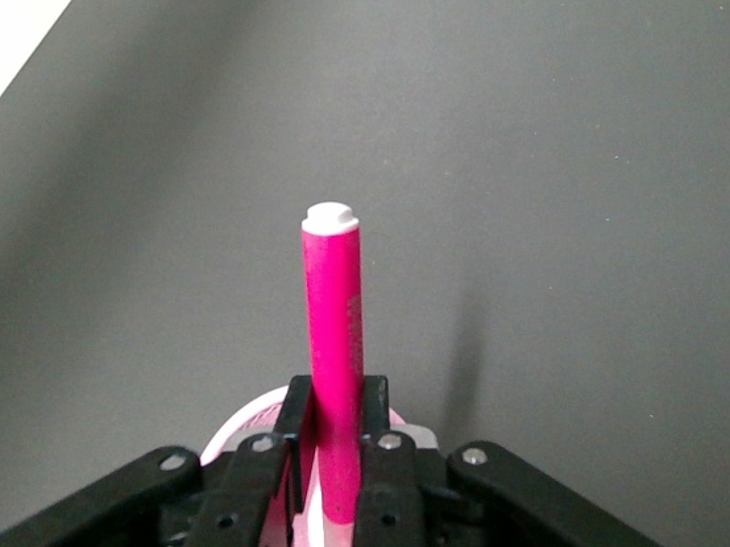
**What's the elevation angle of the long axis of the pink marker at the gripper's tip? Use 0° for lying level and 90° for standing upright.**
45 deg

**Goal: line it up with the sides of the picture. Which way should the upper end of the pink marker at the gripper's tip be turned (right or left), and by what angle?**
turn it 2 deg right

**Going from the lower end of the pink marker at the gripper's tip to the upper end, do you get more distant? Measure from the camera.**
no

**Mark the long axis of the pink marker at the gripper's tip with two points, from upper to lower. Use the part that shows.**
(332, 202) and (342, 526)

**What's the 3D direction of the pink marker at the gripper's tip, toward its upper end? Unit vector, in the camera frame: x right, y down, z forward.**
[-0.01, -0.94, -0.33]

